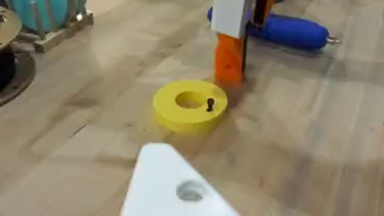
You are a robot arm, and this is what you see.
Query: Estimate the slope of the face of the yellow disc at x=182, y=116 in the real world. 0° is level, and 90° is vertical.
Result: 1 degree
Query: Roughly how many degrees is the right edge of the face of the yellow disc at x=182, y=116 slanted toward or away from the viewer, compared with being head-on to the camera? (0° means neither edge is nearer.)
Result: 3 degrees toward
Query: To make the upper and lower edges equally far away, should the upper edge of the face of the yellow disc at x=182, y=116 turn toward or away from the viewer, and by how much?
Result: Turn it 51 degrees toward the viewer
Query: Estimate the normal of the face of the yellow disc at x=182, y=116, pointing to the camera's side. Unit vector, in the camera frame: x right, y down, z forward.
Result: (-0.01, -0.79, -0.61)
